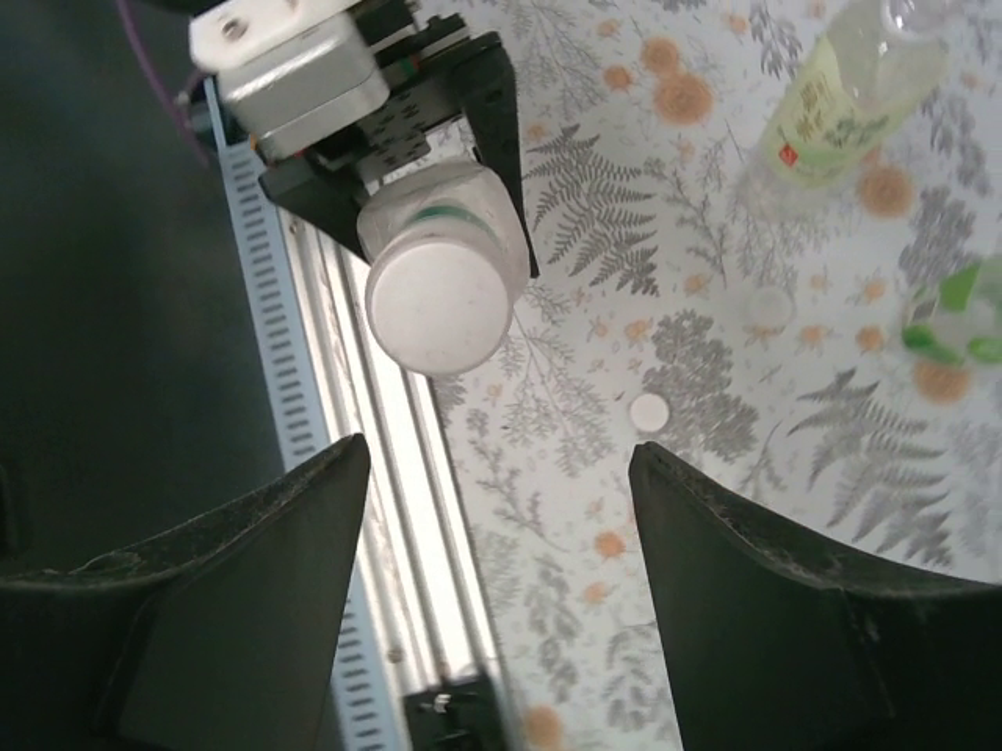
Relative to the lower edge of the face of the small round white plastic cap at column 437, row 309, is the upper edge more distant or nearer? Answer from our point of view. Nearer
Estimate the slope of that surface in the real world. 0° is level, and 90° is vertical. 27 degrees
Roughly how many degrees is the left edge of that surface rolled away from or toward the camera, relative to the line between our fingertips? 5 degrees toward
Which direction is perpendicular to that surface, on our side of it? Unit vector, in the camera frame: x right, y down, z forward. x=0.08, y=0.32, z=-0.94
